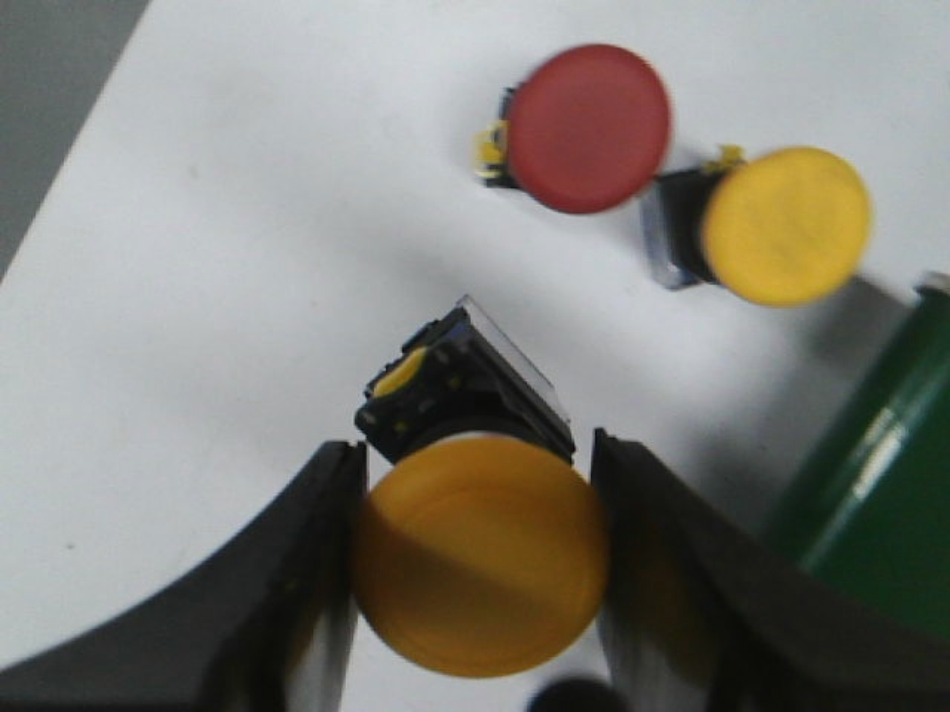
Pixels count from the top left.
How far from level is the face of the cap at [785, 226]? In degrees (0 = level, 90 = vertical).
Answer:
1 deg
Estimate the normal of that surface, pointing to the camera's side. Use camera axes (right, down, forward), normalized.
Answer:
(0.03, 0.21, -0.98)
